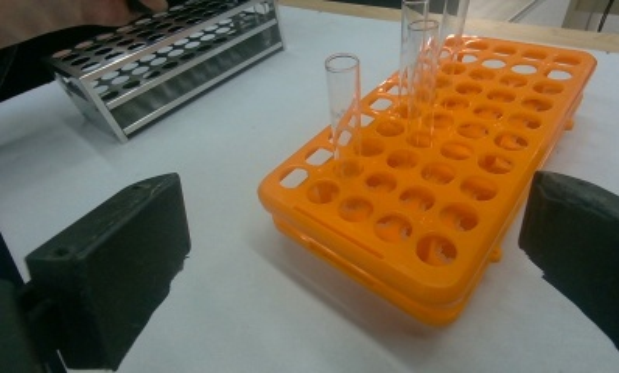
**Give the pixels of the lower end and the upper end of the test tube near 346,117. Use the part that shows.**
351,177 and 342,54

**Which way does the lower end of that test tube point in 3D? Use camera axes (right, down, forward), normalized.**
x=0.14, y=0.64, z=0.76

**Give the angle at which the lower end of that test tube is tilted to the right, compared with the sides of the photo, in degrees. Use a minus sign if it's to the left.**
4

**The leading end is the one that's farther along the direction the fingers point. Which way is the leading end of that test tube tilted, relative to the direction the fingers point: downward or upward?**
Down

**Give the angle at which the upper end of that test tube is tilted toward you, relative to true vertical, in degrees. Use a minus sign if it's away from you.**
6

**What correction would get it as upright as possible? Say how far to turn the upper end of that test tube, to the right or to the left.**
Turn it 2° left

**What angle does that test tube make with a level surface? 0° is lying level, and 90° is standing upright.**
84°

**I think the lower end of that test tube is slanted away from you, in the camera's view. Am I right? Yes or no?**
Yes

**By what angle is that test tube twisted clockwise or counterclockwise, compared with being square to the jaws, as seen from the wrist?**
7° CCW

